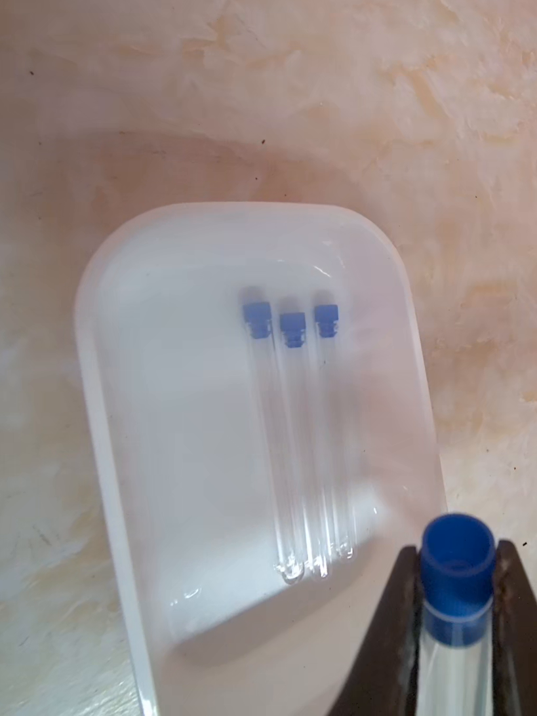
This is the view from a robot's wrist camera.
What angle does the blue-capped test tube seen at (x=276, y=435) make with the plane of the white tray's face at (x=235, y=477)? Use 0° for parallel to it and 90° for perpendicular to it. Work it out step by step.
Ends: lower (x=297, y=581); upper (x=257, y=301)
Axis, upper to lower (right, down, forward): x=0.16, y=0.99, z=0.04
Other normal: x=0.31, y=-0.02, z=-0.95
Result: 0 degrees.
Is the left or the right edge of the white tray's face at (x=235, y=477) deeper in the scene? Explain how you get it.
Normal (right, down, forward): x=0.31, y=-0.02, z=-0.95
Result: Right.
